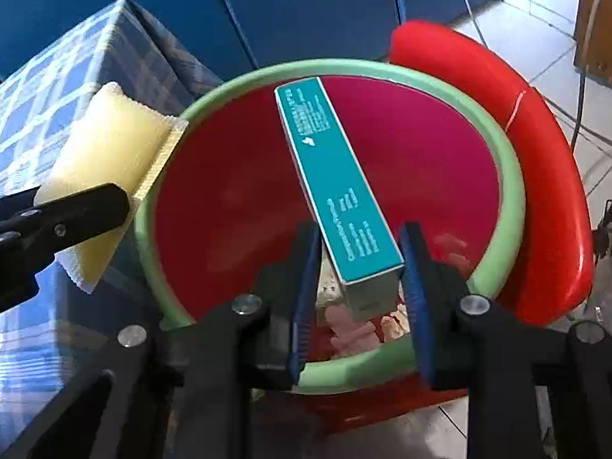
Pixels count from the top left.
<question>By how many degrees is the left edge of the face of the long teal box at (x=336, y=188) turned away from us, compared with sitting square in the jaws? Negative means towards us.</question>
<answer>2</answer>
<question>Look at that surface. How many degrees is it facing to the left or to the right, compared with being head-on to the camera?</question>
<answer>5 degrees to the left.</answer>
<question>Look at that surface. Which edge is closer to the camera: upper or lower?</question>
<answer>The lower edge.</answer>
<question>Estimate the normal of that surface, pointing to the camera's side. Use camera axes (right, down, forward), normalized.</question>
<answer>x=-0.14, y=-0.45, z=-0.88</answer>
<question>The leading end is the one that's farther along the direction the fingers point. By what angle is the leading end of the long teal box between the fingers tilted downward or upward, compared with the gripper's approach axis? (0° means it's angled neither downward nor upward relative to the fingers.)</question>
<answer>34 degrees upward.</answer>
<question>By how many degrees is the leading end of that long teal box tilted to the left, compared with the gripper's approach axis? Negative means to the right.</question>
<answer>24</answer>
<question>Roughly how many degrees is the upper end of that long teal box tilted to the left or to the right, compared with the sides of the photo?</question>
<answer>21 degrees to the left.</answer>
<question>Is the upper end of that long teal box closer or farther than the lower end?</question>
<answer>Farther.</answer>
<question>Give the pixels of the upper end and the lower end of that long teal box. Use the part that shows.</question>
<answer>(x=295, y=80) and (x=387, y=313)</answer>
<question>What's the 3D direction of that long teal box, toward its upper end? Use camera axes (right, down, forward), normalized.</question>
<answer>x=-0.27, y=-0.85, z=0.46</answer>
